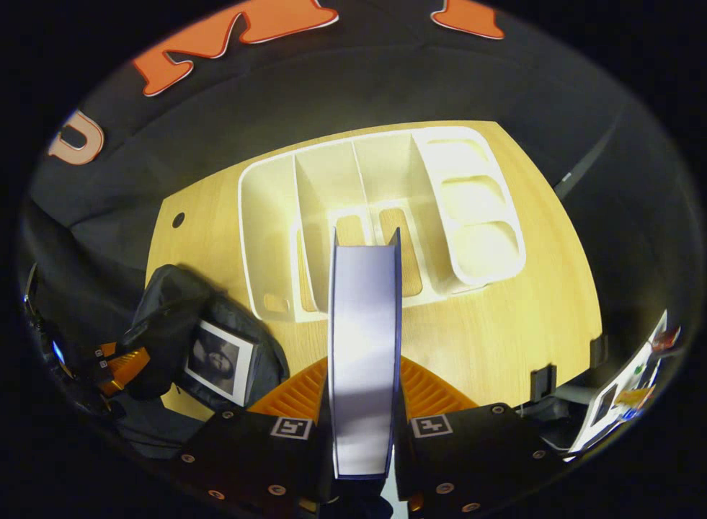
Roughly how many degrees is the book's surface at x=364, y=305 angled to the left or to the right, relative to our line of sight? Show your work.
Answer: Normal (right, down, forward): [0.02, -0.22, -0.97]
Result: to the right by 4 degrees
